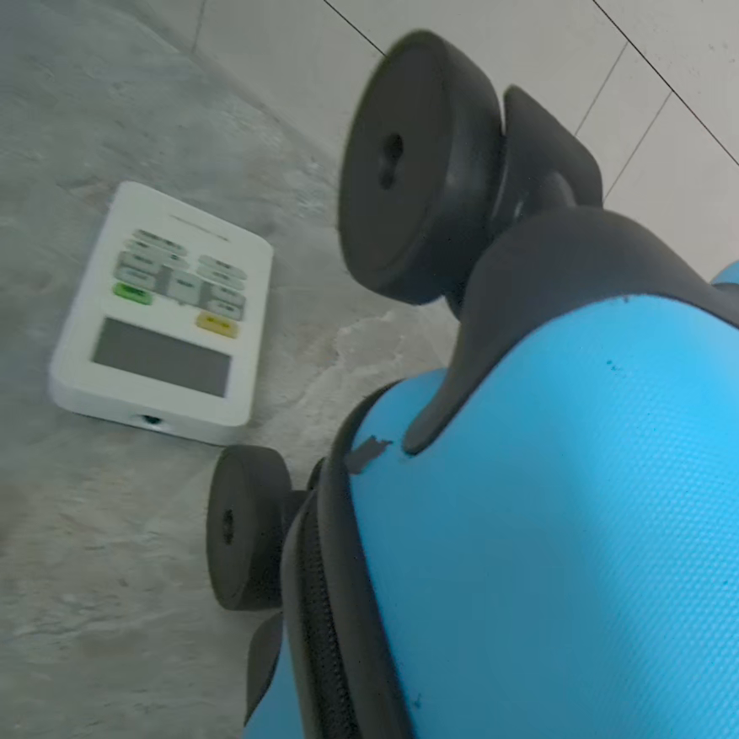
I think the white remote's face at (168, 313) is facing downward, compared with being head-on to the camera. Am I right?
No.
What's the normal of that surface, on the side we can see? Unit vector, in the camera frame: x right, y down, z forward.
(0.29, -0.70, -0.65)
